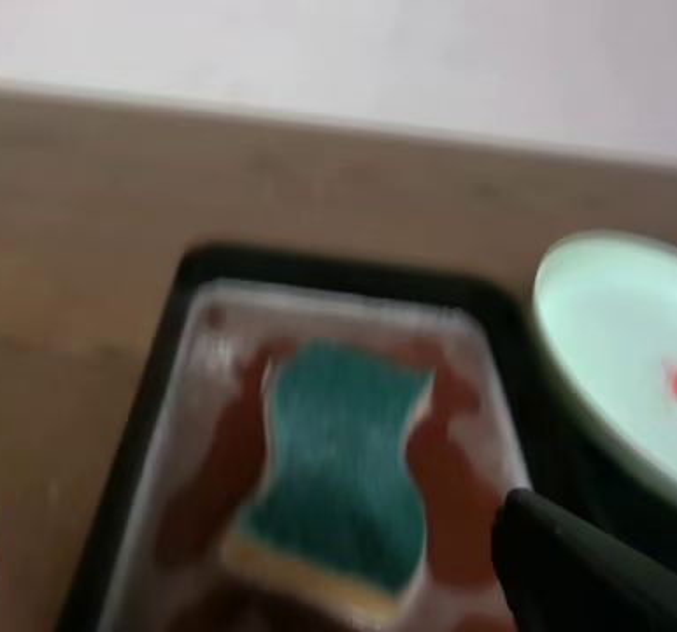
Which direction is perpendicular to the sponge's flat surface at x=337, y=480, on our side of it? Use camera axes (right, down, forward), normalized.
[0.17, -0.75, -0.64]
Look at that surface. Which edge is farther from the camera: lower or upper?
Upper
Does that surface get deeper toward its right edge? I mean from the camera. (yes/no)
Yes
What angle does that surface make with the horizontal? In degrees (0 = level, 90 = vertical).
1 degree
